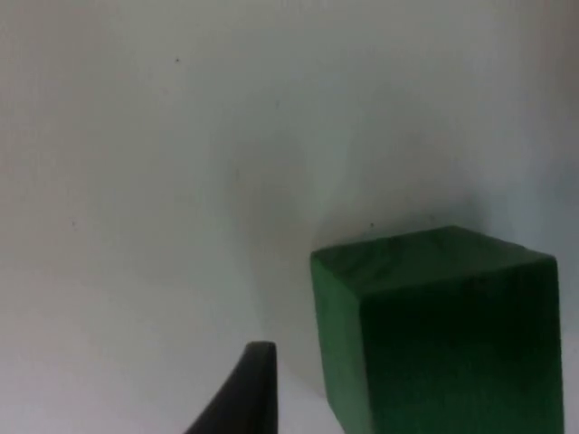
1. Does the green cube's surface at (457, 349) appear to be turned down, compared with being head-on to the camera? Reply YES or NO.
YES
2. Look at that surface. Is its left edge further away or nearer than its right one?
nearer
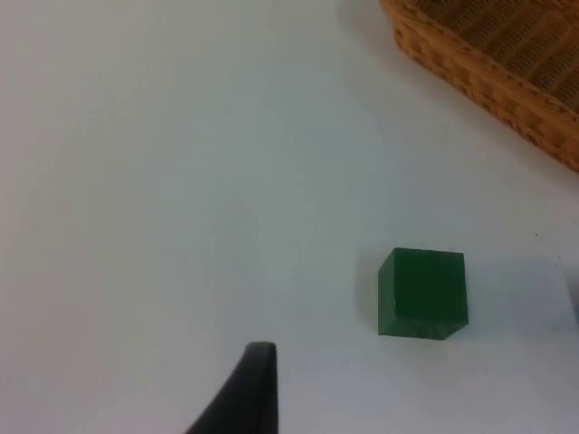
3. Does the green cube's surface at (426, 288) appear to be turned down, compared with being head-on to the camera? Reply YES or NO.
NO
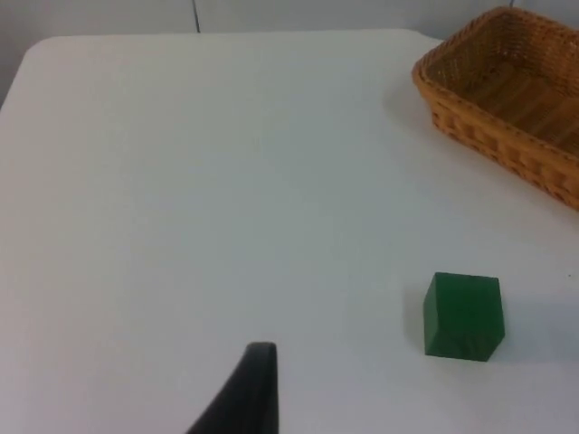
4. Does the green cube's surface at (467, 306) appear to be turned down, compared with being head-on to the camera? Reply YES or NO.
NO
